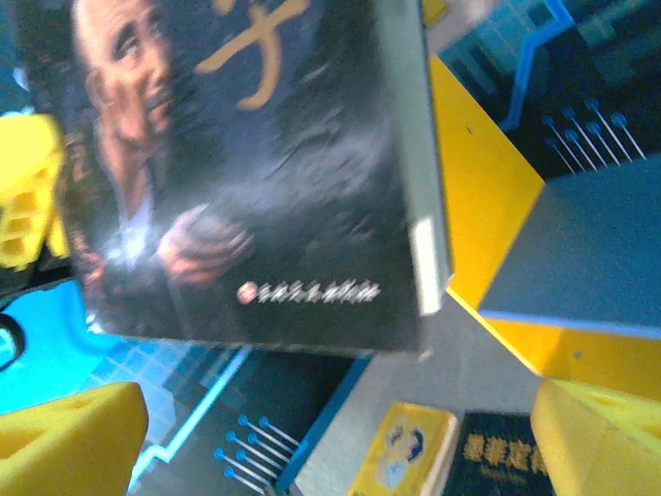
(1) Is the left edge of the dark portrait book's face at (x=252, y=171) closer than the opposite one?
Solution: No.
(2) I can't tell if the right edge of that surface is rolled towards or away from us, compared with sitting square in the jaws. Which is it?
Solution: Towards.
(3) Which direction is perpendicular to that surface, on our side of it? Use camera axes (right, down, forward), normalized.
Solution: x=-0.49, y=0.19, z=-0.85
